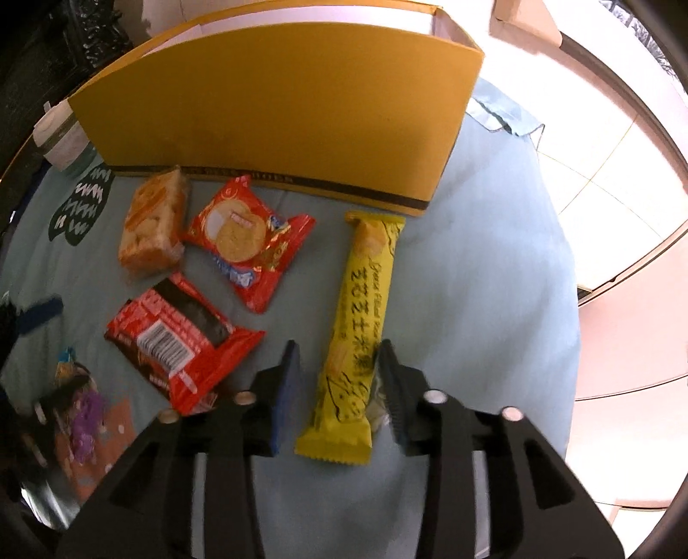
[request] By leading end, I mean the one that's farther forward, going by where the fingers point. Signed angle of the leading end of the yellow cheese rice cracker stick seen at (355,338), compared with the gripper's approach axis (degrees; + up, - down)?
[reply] 54
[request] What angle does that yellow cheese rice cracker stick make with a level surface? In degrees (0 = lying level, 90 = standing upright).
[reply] 2 degrees
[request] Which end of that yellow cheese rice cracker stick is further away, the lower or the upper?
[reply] Upper
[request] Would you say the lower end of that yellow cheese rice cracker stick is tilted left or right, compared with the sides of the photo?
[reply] Left
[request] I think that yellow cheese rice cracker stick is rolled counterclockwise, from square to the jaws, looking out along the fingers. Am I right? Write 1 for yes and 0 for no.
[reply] 0
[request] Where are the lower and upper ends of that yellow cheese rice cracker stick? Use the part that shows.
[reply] (329,461) and (378,212)
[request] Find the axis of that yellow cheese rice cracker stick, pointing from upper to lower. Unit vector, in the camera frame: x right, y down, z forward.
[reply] [-0.20, 0.91, -0.37]
